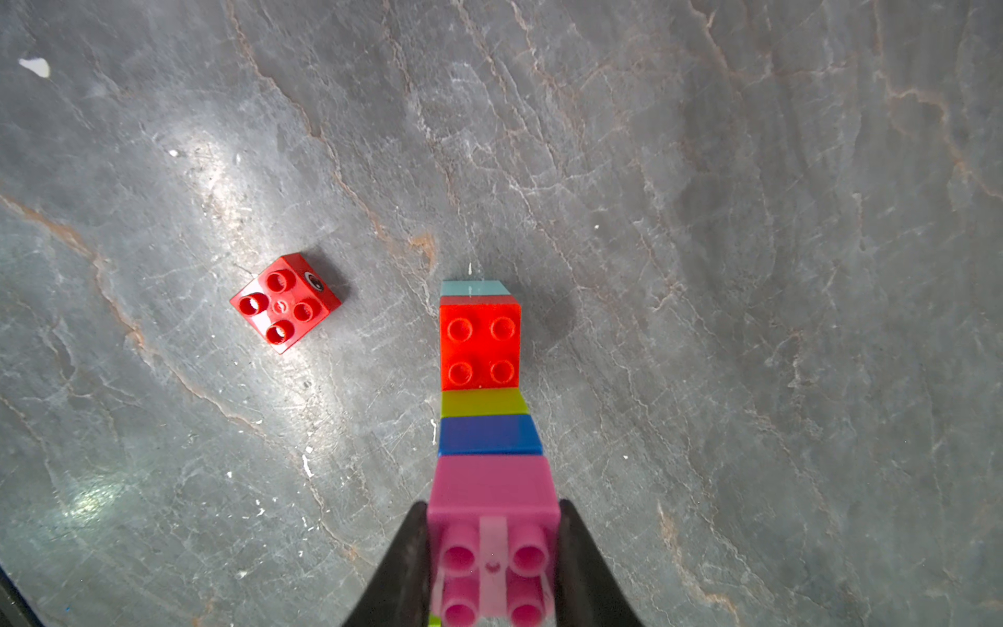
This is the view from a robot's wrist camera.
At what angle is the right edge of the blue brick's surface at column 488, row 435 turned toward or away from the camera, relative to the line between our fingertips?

0 degrees.

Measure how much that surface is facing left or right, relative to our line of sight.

1 degree right.

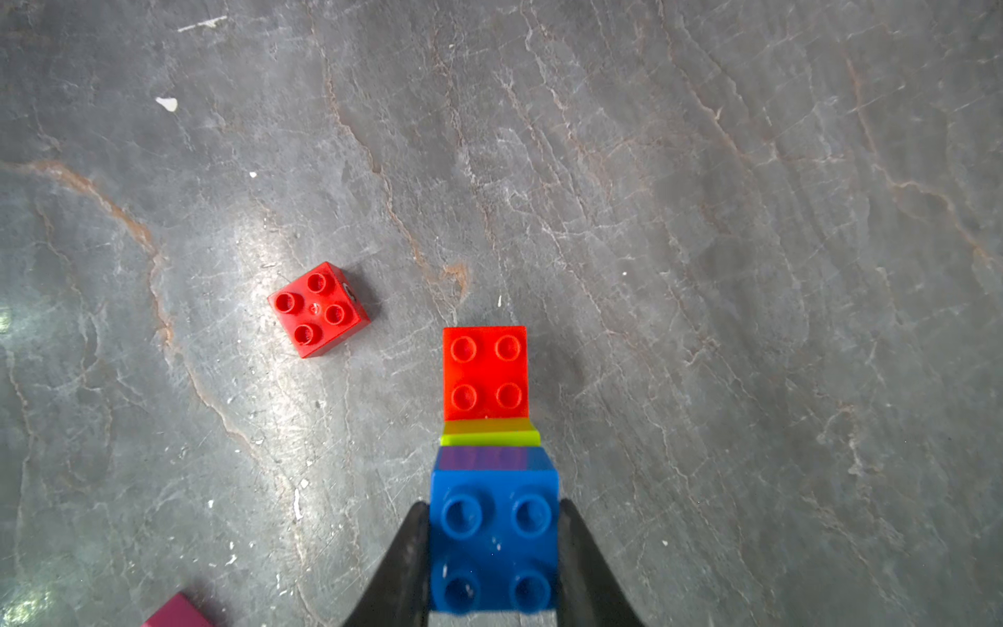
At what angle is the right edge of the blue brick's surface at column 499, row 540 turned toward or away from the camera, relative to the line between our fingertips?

3 degrees away from the camera.

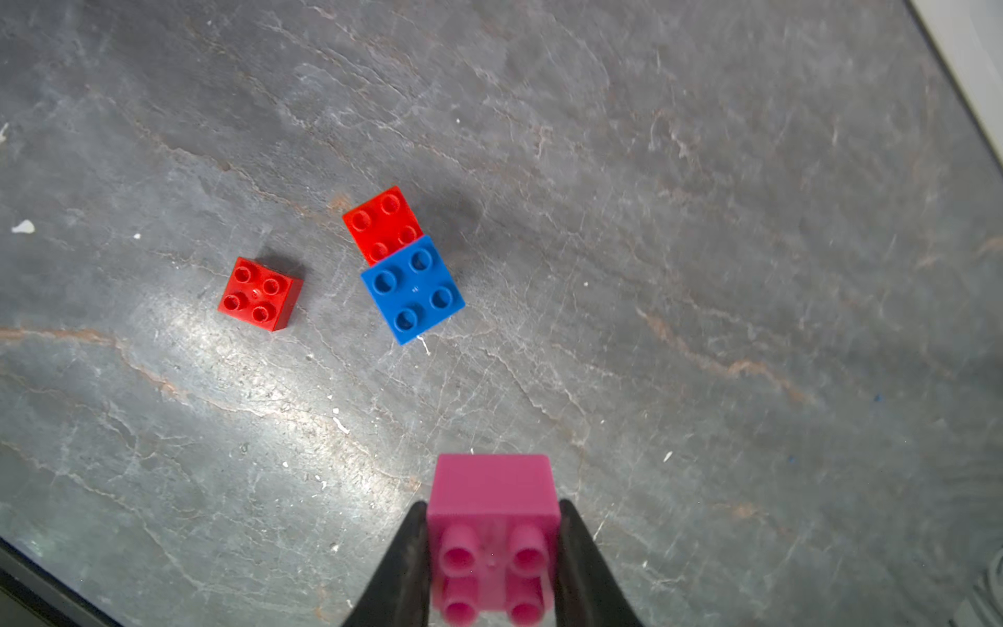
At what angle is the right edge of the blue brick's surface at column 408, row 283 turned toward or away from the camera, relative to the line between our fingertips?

10 degrees away from the camera.

